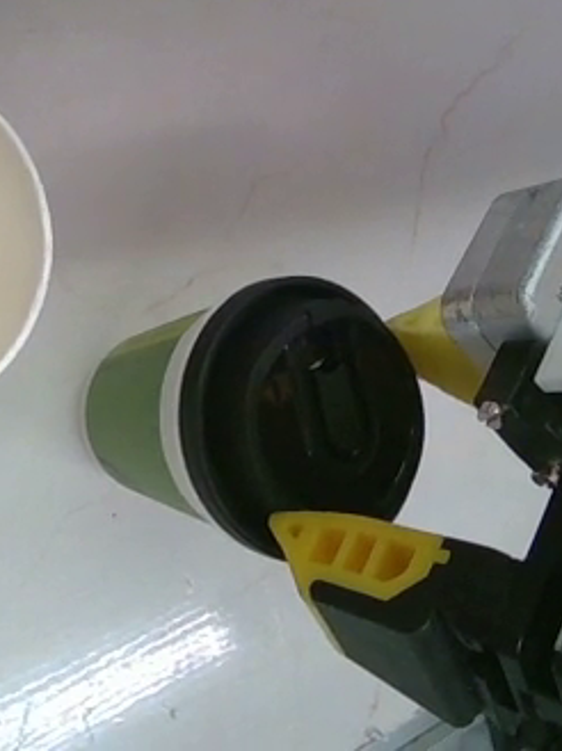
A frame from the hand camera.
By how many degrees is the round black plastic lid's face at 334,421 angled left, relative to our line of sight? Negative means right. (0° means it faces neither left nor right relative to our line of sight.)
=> -38
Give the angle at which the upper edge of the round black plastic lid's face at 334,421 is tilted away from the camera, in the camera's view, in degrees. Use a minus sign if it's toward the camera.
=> 0
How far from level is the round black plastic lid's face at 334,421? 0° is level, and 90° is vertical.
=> 1°
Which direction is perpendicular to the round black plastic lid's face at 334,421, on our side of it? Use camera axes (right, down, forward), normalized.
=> [0.57, -0.03, -0.82]
